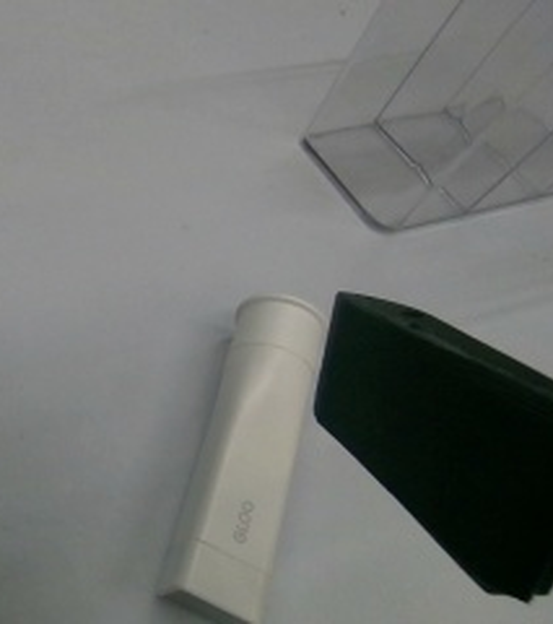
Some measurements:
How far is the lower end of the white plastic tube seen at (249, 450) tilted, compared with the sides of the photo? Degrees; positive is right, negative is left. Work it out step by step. Ends: lower (207, 614); upper (287, 296)
Result: -14
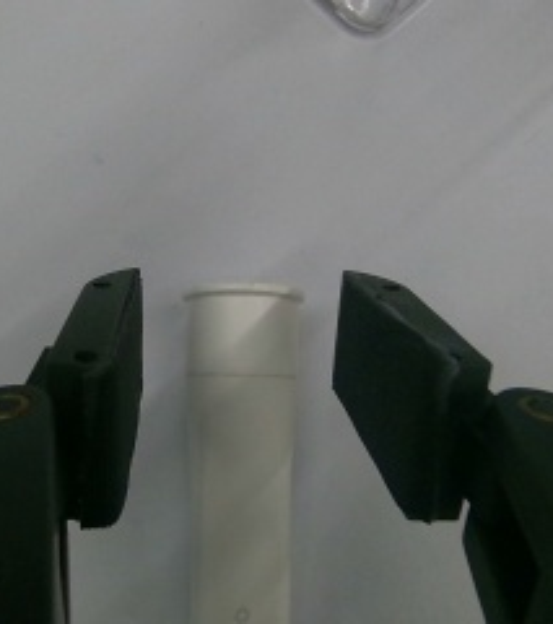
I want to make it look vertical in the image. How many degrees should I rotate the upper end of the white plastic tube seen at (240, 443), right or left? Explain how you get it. Ends: upper (237, 284); lower (244, 623)
Result: Turn it 1 degree right
